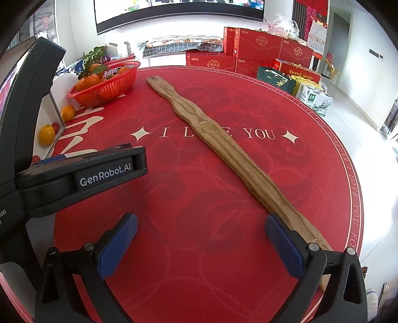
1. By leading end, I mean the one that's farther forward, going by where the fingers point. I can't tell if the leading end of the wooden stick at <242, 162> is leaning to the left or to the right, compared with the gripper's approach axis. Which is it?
Left
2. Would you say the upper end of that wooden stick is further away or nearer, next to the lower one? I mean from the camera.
Further away
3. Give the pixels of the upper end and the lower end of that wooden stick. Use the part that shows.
<146, 78> and <324, 257>
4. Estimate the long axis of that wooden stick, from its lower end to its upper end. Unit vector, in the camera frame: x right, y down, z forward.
x=-0.54, y=-0.65, z=0.54
